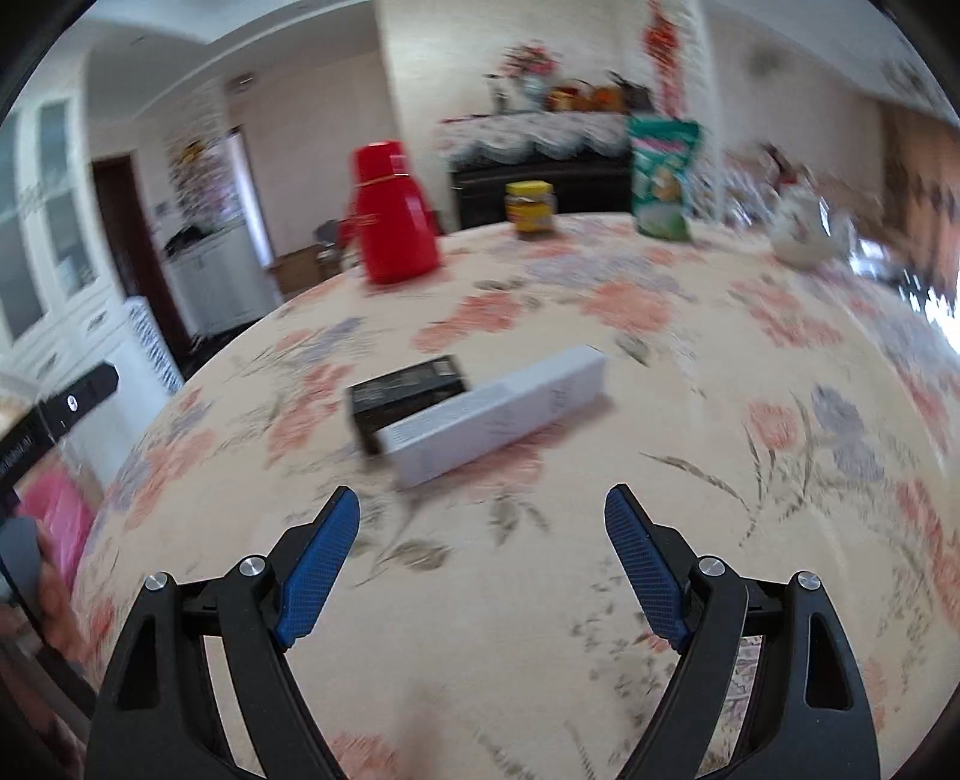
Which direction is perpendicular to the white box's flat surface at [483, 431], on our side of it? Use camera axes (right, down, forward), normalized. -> [0.43, 0.40, -0.81]
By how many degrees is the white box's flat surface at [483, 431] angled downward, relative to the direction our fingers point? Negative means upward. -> 12
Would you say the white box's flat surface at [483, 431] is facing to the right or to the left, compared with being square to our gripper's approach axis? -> To the right.
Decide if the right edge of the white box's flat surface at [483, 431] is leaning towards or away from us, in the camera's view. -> Away from us.
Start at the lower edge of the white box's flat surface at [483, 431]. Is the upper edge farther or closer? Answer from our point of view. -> Closer.
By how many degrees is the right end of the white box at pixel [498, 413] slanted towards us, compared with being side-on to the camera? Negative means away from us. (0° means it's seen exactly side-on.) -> -20
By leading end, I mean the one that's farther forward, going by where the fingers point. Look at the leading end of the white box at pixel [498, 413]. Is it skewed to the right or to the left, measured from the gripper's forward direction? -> To the right.
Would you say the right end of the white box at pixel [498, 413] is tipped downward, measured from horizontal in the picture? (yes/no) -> No.
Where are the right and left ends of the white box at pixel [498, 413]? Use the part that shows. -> [608, 361] and [388, 464]
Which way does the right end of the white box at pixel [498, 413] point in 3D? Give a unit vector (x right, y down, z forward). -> [0.88, -0.39, 0.29]
